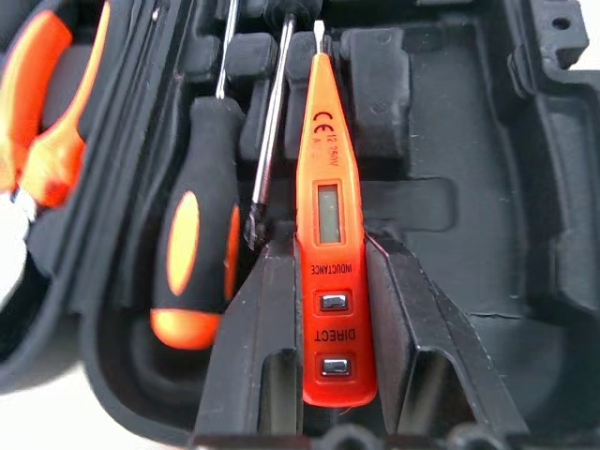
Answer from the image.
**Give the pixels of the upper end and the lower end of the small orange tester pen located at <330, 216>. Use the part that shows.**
<320, 20> and <339, 407>

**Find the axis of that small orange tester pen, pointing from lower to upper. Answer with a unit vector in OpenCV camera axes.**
x=-0.01, y=-0.93, z=0.37

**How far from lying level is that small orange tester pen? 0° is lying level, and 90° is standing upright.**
1°

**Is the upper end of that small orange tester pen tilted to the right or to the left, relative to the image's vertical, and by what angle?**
left by 3°

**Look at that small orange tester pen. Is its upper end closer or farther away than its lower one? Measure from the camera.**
farther away

